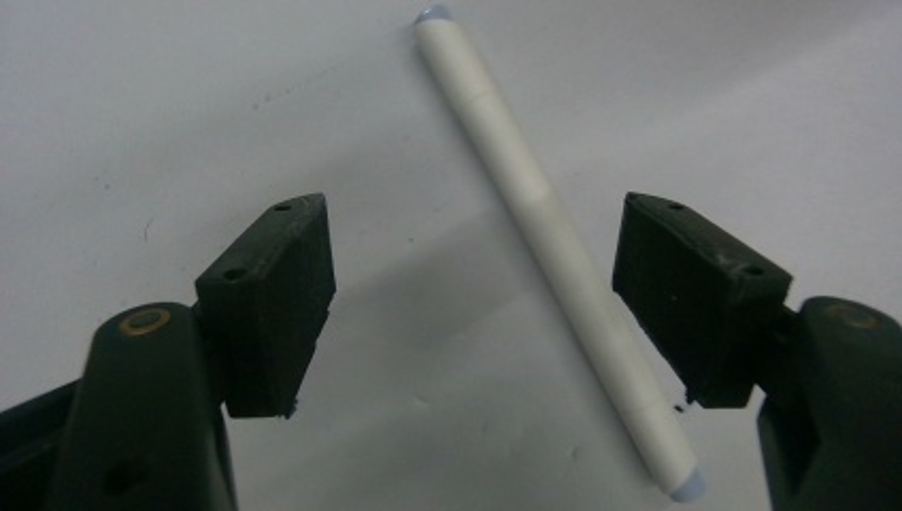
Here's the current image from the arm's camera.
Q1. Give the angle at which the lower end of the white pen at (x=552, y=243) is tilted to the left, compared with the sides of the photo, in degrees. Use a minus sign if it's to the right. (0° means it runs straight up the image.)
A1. -29

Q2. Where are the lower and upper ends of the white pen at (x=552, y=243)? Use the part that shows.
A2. (x=692, y=499) and (x=424, y=11)

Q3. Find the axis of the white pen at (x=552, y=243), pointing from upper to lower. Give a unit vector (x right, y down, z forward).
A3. (0.48, 0.88, -0.03)

